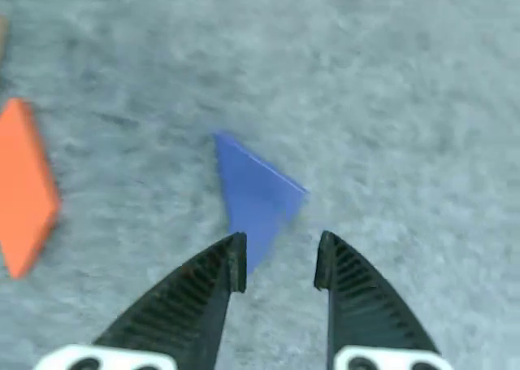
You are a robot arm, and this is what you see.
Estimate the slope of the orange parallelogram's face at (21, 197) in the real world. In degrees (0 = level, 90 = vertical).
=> 1 deg.
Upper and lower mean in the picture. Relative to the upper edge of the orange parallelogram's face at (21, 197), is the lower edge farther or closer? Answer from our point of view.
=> Farther.
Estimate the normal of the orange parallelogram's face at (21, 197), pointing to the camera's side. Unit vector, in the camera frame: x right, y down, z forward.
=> (-0.03, 0.11, -0.99)
